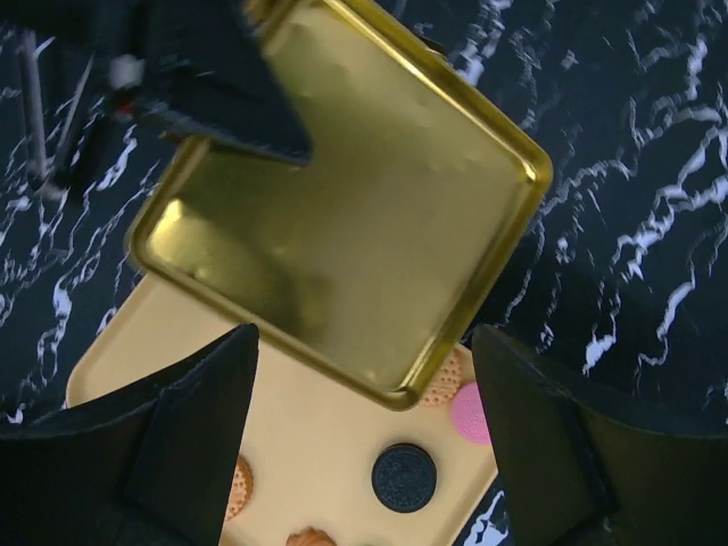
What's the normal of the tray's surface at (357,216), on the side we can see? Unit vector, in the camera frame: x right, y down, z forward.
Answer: [0.27, 0.02, -0.96]
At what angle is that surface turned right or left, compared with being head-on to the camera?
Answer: 15° right
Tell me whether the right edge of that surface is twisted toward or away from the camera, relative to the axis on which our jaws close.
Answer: Away
